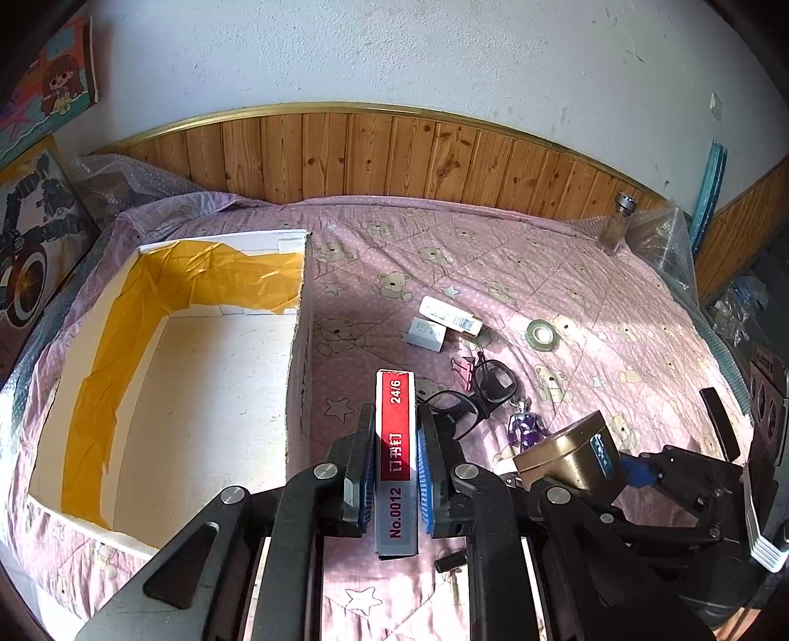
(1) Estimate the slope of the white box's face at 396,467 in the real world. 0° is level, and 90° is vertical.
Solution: 23°
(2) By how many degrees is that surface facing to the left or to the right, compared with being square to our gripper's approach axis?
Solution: left by 1°
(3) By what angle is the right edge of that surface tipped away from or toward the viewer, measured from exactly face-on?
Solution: 0°
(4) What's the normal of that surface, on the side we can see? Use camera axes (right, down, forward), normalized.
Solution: (0.00, -0.40, -0.92)
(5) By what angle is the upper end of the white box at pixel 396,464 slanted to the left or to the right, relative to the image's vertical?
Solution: right by 1°
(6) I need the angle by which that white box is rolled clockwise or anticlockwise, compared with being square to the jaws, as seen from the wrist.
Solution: clockwise by 1°
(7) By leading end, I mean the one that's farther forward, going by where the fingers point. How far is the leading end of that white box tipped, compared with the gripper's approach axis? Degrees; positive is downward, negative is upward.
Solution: -52
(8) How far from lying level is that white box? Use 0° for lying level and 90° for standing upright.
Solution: 20°
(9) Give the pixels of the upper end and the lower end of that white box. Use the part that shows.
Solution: 398,370 and 395,556
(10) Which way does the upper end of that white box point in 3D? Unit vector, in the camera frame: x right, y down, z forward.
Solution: (0.01, -0.91, 0.42)
